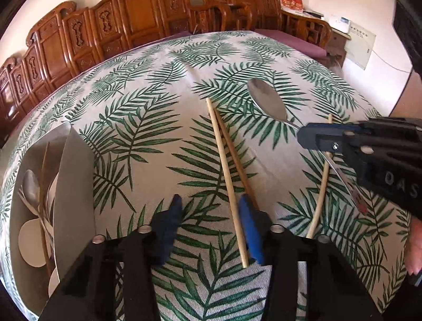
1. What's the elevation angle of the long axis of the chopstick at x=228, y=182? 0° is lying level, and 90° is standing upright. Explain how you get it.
Ends: upper x=208, y=97; lower x=245, y=267
Axis, lower to upper (right, down, forward): (-0.15, -0.83, 0.53)
Up: (-0.04, -0.55, -0.84)
Result: 1 degree
